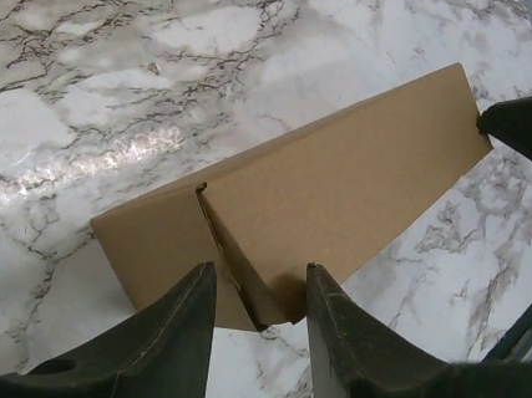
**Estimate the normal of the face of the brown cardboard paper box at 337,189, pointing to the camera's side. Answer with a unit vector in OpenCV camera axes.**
(0.58, -0.25, -0.77)

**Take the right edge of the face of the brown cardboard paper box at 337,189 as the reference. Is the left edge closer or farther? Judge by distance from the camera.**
Closer.

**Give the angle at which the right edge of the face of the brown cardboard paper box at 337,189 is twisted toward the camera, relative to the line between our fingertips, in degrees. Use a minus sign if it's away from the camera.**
-38

